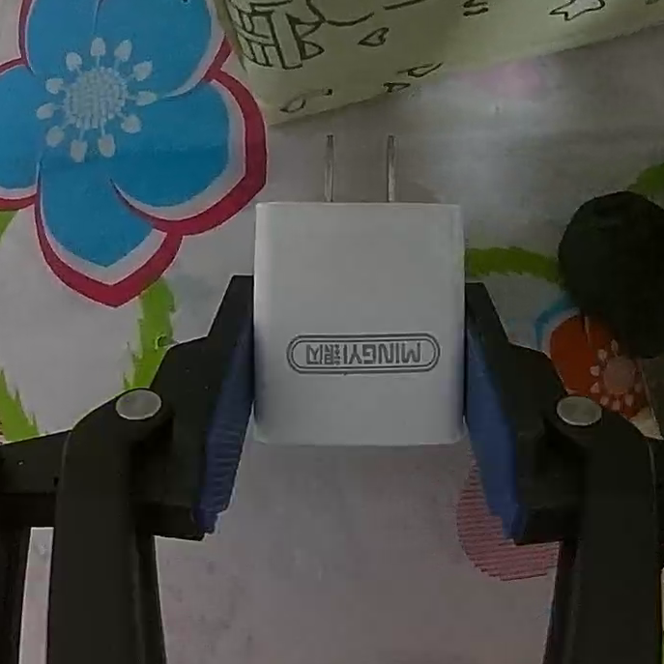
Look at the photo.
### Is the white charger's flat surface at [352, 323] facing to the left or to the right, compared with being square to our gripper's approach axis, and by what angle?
3° to the left

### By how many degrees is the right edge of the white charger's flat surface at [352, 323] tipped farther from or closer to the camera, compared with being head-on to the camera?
1° closer to the camera

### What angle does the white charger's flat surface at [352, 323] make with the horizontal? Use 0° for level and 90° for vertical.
2°

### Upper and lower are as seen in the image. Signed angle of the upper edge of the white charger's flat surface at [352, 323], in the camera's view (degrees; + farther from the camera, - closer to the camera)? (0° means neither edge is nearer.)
-1

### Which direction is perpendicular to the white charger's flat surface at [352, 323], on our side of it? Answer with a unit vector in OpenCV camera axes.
[-0.06, 0.03, -1.00]

